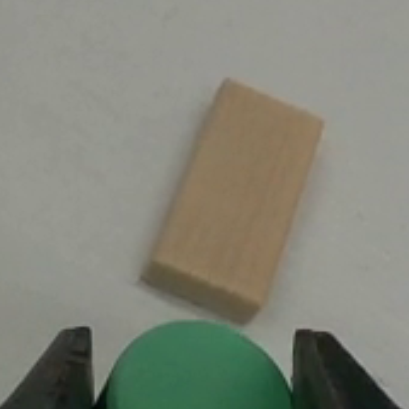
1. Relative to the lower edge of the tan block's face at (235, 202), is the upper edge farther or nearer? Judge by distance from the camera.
Farther.
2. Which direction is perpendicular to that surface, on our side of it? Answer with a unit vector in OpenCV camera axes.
[0.16, -0.49, -0.86]
